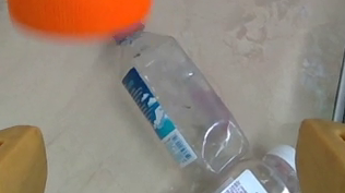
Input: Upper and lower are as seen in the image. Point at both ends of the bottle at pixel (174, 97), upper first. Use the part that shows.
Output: (126, 29) and (227, 170)
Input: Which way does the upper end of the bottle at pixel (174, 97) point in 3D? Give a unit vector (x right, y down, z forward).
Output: [-0.59, -0.80, 0.10]
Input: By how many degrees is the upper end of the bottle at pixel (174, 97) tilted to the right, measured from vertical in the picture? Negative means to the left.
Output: -36
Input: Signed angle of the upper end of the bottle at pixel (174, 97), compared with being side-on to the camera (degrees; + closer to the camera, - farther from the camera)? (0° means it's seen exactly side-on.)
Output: -5
